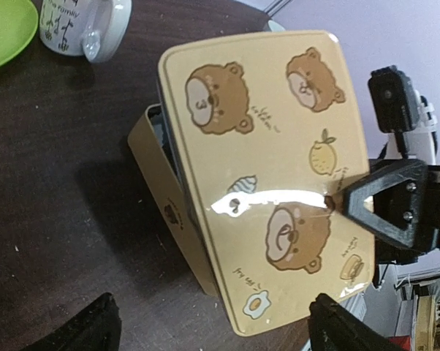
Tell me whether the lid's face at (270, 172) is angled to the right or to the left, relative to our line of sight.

Right.

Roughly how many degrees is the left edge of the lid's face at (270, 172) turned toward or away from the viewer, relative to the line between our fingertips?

Toward by 7°.

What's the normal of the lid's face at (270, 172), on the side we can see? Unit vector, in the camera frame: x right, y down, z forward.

x=0.14, y=0.11, z=-0.98

